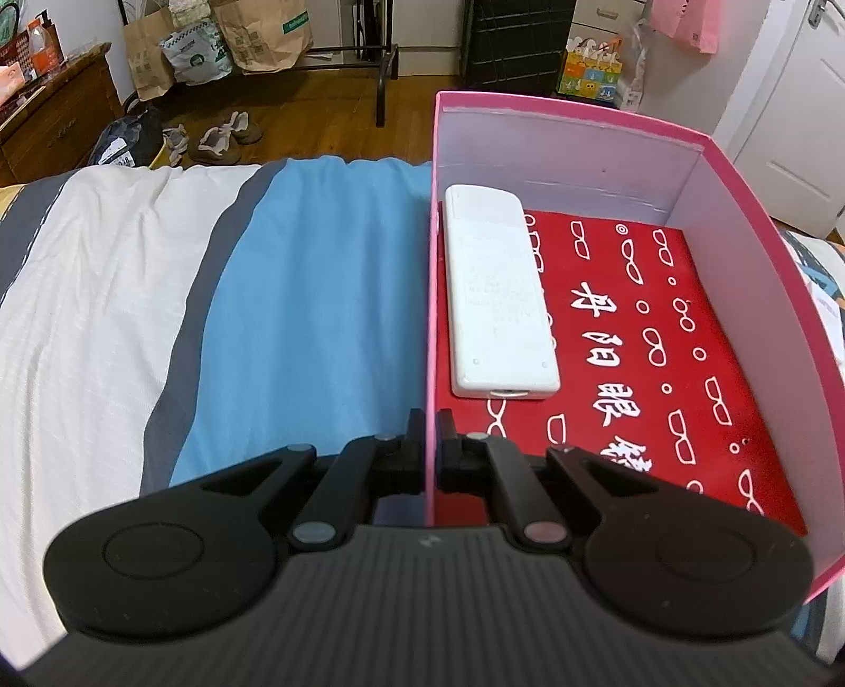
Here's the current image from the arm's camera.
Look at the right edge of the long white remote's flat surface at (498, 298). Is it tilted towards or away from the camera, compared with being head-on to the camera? Away
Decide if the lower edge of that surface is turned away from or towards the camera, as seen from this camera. Towards
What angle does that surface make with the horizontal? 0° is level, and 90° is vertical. 7 degrees
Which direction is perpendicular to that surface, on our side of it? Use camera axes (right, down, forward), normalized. (0.16, -0.41, -0.90)
